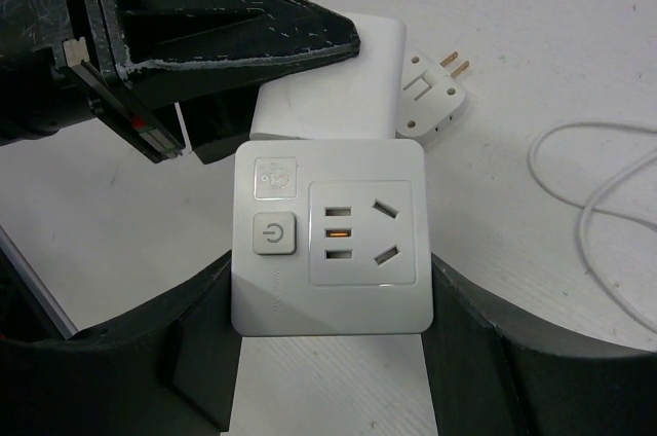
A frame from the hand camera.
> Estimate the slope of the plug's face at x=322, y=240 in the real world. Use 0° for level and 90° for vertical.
21°
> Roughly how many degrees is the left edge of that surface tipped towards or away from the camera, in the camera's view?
3° away from the camera
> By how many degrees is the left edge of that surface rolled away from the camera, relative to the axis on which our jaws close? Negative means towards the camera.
1
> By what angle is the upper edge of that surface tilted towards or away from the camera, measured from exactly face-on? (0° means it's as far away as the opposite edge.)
3° away from the camera
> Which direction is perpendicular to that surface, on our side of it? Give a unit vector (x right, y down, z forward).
x=-0.04, y=-0.11, z=-0.99
